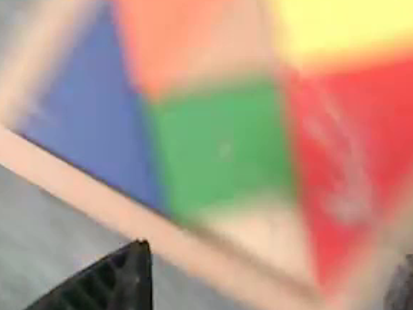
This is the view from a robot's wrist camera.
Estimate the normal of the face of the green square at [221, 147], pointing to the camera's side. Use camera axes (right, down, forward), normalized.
[0.02, 0.21, -0.98]
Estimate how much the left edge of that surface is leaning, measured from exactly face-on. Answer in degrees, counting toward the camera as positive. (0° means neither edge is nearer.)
3
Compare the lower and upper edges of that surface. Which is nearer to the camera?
The upper edge
